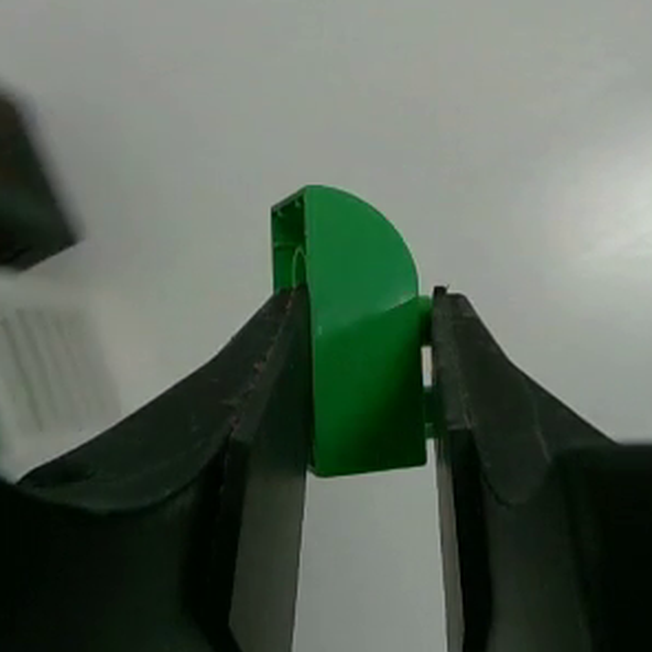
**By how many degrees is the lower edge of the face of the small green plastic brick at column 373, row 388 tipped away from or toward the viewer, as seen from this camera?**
Toward by 6°.

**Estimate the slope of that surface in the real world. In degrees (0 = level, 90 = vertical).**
28°.

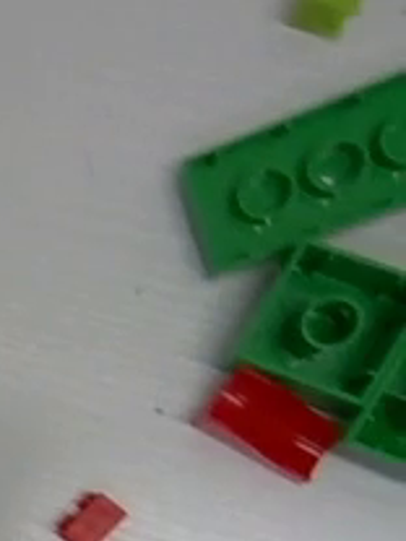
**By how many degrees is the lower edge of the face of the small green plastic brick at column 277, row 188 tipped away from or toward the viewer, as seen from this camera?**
Toward by 20°.

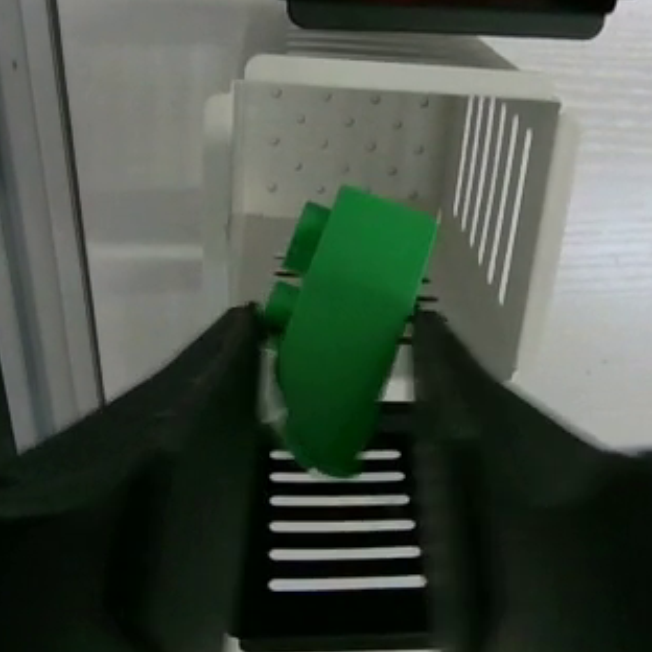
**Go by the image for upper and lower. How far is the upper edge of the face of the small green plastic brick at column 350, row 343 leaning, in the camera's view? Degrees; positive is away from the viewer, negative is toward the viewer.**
3

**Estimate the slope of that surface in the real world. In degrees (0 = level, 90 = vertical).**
34°.

